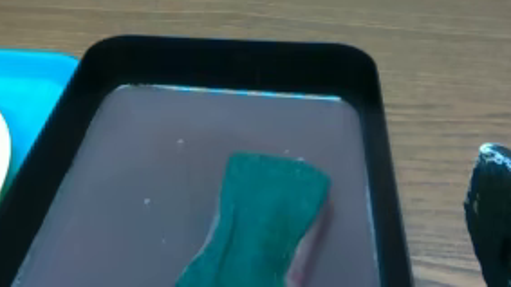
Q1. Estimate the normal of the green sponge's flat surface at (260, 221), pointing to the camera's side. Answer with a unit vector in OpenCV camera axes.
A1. [-0.08, -0.66, -0.75]

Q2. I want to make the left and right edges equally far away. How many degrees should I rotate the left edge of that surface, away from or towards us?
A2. turn it towards us by 5°

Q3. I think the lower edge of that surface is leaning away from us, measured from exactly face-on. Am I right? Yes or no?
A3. no

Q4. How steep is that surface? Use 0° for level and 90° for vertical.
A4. 8°

